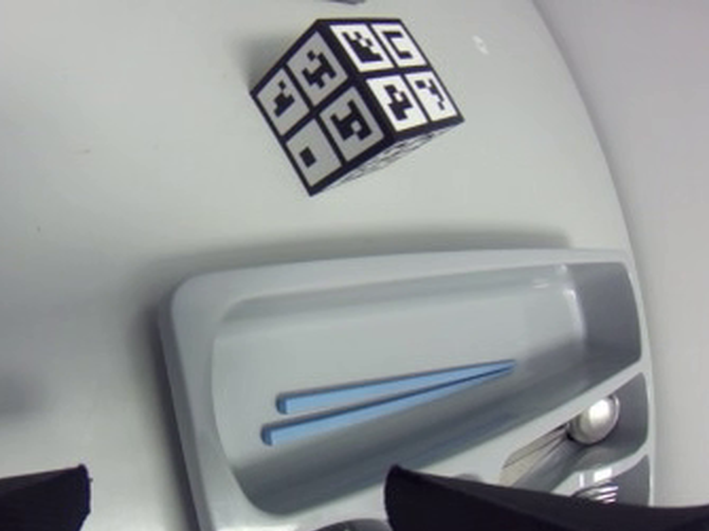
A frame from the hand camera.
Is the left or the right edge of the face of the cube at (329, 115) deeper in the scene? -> the left edge
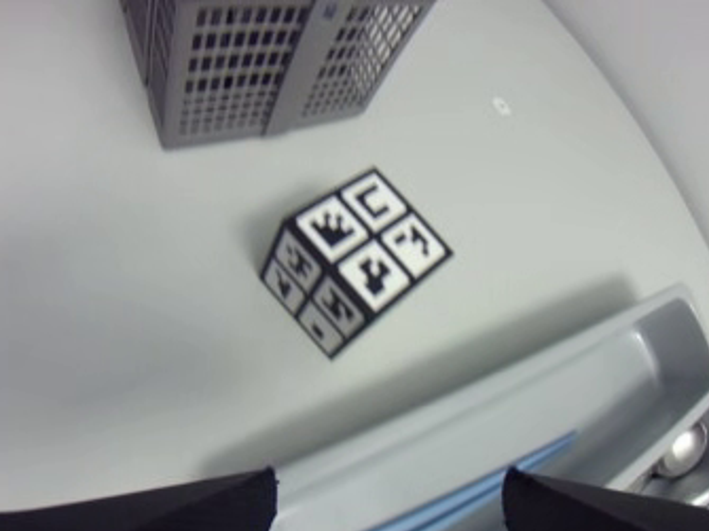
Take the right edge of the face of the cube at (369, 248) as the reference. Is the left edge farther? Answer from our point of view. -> no
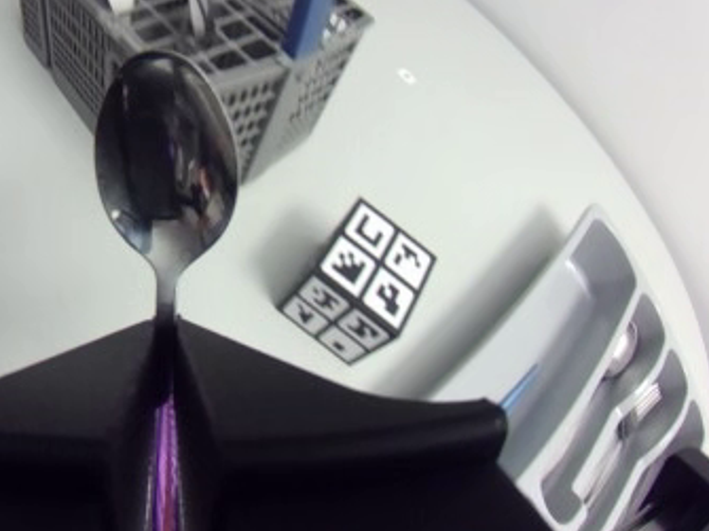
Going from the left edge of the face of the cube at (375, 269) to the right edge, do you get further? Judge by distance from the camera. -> yes
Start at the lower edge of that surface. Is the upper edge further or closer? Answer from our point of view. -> further
